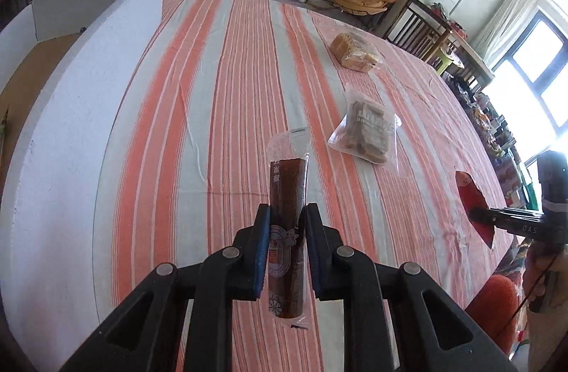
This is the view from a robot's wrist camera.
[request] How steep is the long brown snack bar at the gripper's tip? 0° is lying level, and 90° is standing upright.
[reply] 16 degrees
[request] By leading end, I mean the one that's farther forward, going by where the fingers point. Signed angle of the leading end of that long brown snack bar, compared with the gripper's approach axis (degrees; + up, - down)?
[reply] 59
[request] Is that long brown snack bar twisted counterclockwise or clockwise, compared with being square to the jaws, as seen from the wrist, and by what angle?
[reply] clockwise by 2 degrees
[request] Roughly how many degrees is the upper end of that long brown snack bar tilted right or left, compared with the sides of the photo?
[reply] right by 2 degrees
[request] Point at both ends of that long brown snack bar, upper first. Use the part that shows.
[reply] column 289, row 158 and column 284, row 318
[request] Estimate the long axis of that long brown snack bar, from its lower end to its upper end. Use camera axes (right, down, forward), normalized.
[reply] [0.03, -0.99, 0.13]
